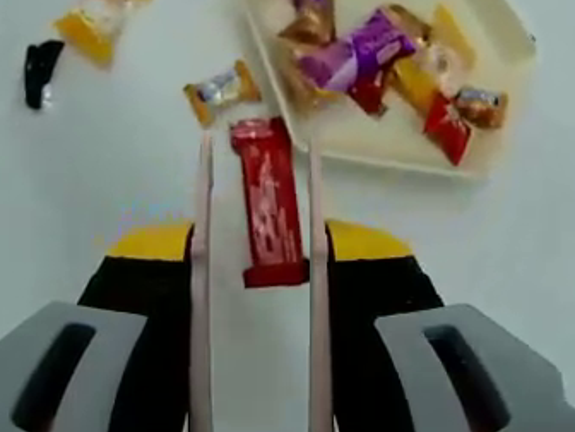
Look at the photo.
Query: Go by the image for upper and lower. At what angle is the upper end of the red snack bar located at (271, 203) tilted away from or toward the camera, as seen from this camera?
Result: 7° away
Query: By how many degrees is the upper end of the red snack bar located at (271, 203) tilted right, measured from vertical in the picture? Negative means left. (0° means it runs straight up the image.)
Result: -7
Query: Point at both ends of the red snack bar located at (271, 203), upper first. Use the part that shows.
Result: (261, 118) and (281, 287)
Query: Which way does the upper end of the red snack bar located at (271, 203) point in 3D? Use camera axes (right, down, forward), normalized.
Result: (-0.13, -0.99, 0.08)
